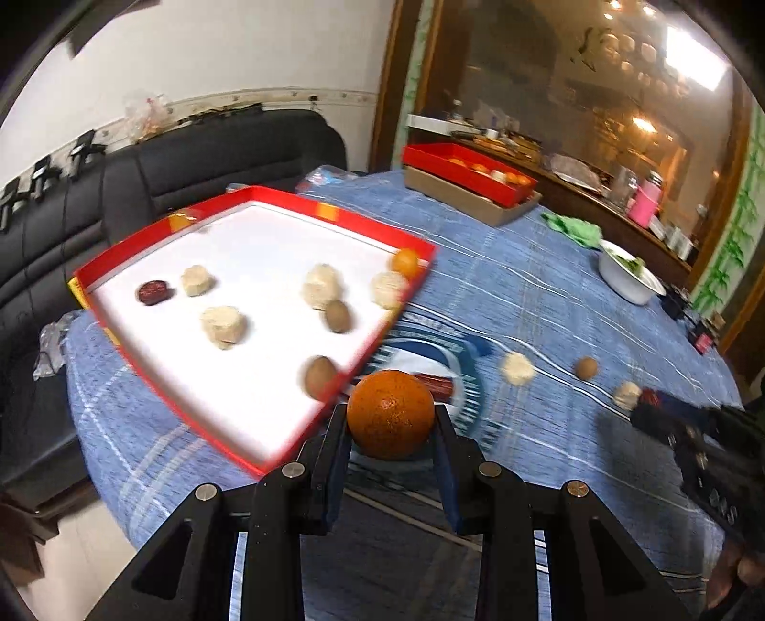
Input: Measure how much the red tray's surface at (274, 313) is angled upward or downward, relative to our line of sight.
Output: 48° up
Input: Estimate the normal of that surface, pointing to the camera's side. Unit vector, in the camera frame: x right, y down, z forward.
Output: x=0.21, y=-0.75, z=-0.63
